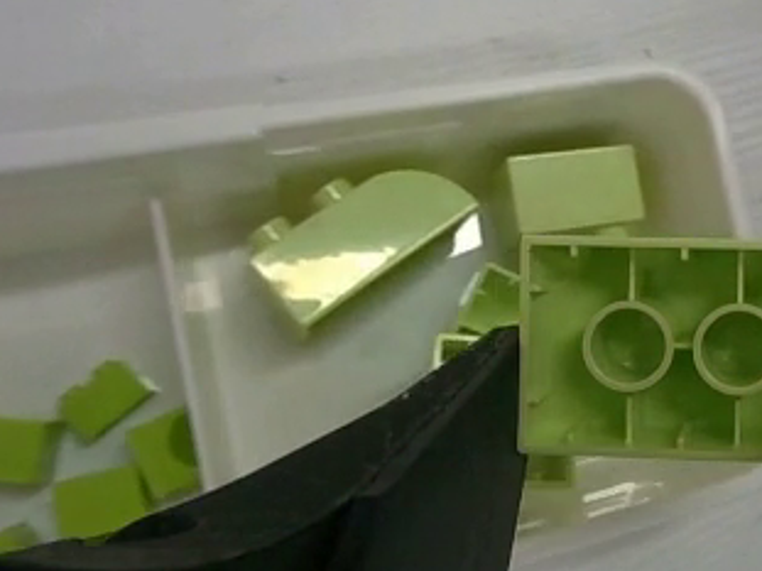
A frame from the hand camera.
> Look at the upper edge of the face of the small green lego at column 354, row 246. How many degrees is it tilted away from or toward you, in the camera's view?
Away by 11 deg
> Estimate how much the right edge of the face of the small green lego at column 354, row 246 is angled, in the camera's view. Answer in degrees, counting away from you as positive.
2
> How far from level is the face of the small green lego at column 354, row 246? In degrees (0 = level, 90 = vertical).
3 deg
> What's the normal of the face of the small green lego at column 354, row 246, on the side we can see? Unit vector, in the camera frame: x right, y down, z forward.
[0.05, -0.15, -0.99]
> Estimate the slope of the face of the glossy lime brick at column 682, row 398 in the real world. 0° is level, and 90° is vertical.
19 deg
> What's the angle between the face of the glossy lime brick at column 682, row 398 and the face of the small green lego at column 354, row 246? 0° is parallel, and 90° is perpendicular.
21 deg
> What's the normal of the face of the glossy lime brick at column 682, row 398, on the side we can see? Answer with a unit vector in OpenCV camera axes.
[-0.28, 0.00, -0.96]
